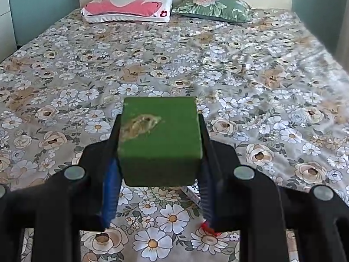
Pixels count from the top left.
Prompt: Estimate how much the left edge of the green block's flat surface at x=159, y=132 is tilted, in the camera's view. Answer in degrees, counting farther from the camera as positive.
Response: 0

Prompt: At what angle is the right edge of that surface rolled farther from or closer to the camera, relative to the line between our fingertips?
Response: 0 degrees

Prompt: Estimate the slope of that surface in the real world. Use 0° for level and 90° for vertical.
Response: 22 degrees

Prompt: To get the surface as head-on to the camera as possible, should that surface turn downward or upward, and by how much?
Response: turn it down by 27 degrees

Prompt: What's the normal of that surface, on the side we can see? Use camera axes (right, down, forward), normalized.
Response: (0.05, -0.46, -0.88)

